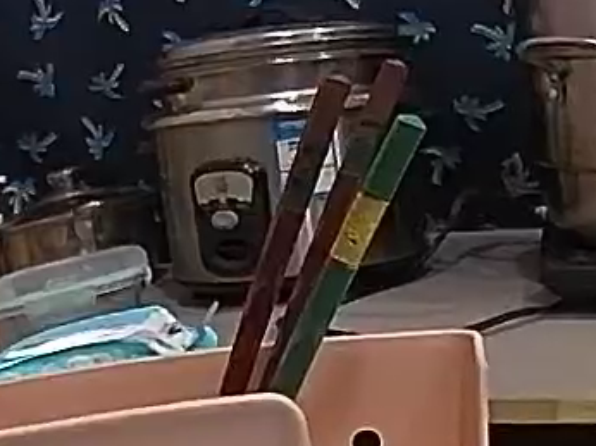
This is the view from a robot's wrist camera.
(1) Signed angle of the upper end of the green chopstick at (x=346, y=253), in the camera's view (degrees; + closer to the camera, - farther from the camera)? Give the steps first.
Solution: Ends: upper (x=418, y=116); lower (x=278, y=394)
Axis, lower to upper (right, down, forward): [0.39, -0.89, -0.22]
Result: 13
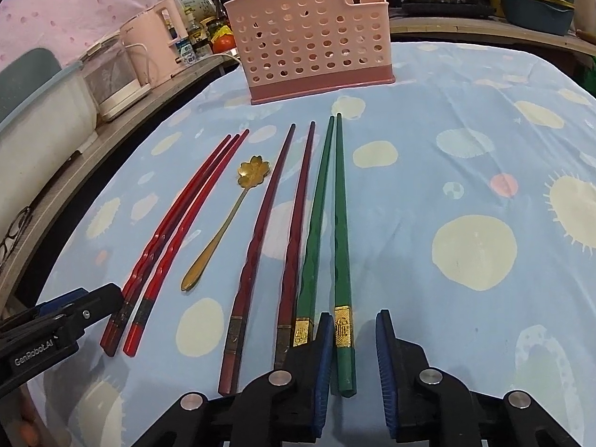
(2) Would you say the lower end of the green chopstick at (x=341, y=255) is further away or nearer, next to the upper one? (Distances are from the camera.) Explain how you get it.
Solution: Ends: lower (x=347, y=397); upper (x=338, y=114)
Axis, upper to lower (right, down, forward): [-0.08, 0.71, -0.70]
Result: Nearer.
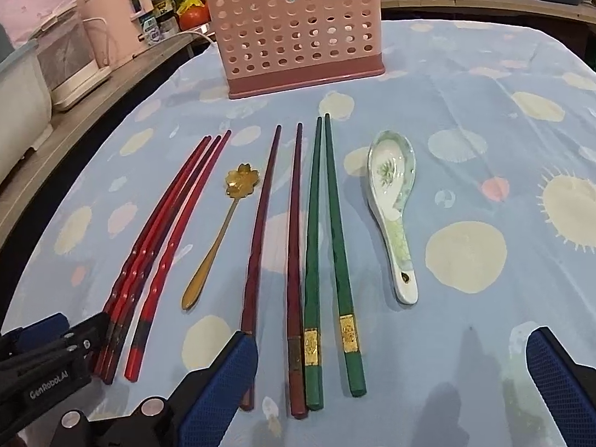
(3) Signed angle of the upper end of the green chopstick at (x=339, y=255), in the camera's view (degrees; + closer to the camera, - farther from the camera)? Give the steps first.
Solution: Ends: upper (x=327, y=114); lower (x=358, y=396)
Axis, lower to upper (right, down, forward): [0.00, -0.71, 0.70]
Result: -48
